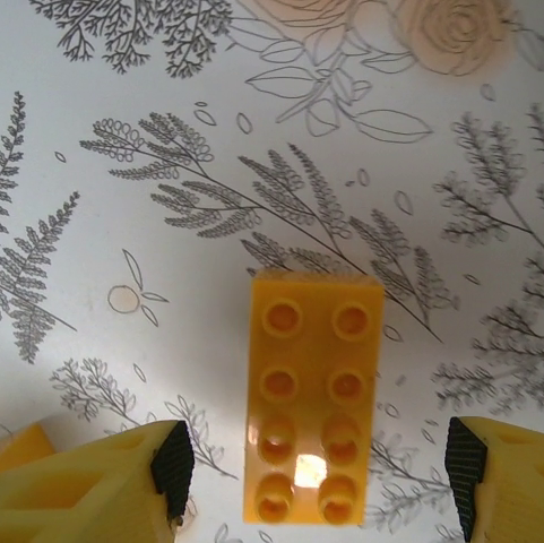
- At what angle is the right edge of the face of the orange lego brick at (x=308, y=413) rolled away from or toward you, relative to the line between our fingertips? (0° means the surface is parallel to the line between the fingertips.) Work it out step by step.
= Normal (right, down, forward): x=-0.07, y=0.16, z=-0.98
Line between the fingertips: x=1.00, y=-0.02, z=-0.10
Result: away by 1°
